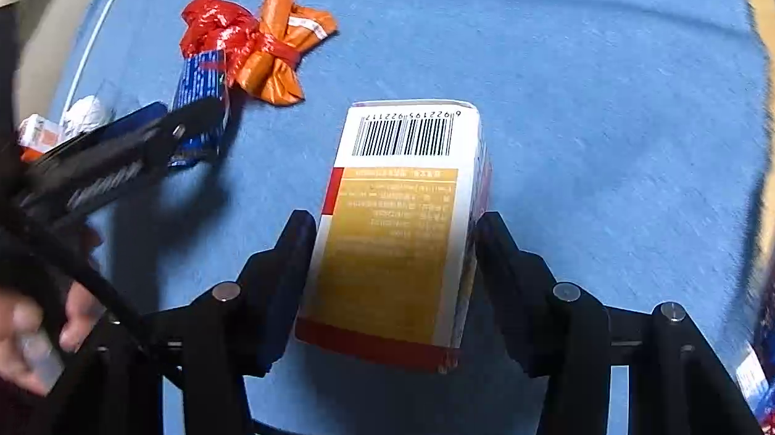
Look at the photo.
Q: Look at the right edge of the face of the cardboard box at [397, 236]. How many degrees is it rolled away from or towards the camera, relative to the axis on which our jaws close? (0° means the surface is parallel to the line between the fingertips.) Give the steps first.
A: Normal (right, down, forward): (-0.29, -0.22, -0.93)
Line between the fingertips: (1.00, 0.00, -0.01)
Result: towards by 17°
